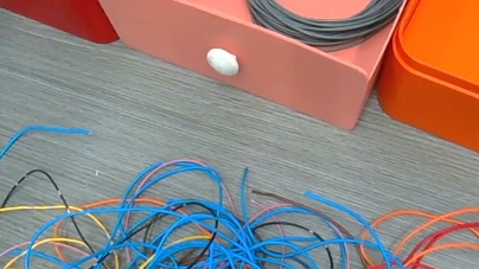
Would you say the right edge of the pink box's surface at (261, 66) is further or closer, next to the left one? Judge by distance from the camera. Closer
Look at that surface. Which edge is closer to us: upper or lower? Upper
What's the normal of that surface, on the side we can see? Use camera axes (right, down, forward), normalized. x=-0.44, y=0.82, z=-0.37
